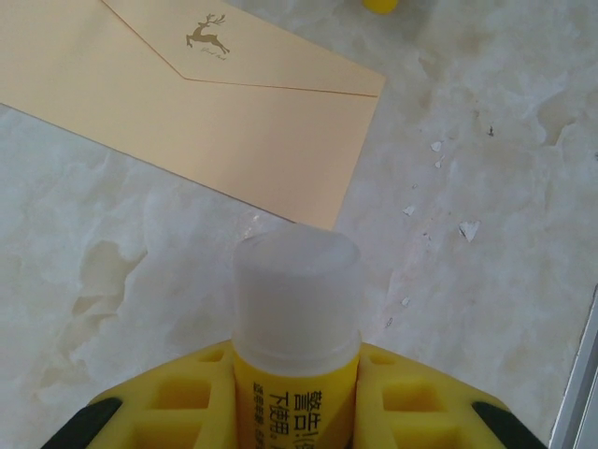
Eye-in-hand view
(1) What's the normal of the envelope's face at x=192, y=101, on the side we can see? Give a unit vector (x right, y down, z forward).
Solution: x=0.20, y=-0.13, z=-0.97
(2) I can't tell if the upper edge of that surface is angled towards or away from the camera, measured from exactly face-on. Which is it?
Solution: Away
